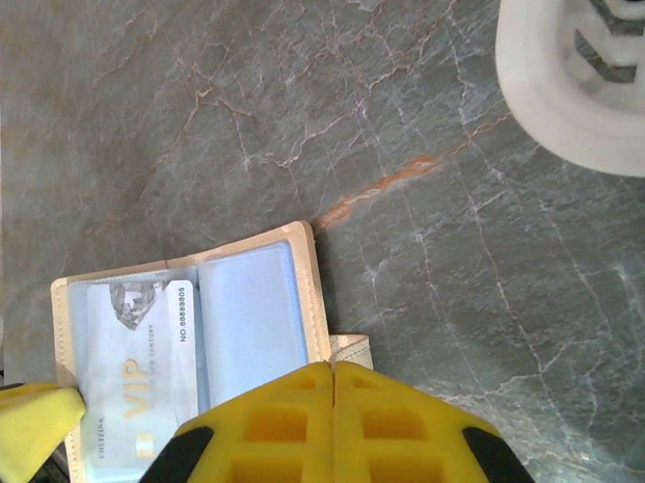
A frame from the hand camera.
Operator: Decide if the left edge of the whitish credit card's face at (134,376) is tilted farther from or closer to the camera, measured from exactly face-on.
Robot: Farther
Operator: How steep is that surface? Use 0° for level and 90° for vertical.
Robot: 30°
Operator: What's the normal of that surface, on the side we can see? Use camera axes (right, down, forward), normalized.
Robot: (-0.22, -0.03, -0.97)
